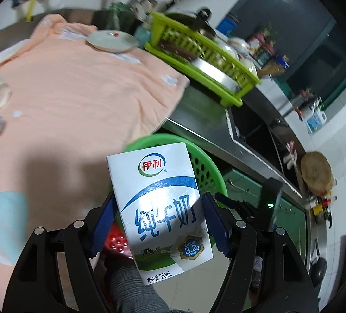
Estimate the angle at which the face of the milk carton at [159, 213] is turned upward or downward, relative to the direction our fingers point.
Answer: up by 31 degrees
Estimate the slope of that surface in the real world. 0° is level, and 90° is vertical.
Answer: 19 degrees
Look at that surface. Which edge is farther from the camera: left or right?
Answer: right
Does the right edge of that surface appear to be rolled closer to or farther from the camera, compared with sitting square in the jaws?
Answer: farther
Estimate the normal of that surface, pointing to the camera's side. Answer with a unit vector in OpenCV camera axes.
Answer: (0.30, -0.27, -0.91)
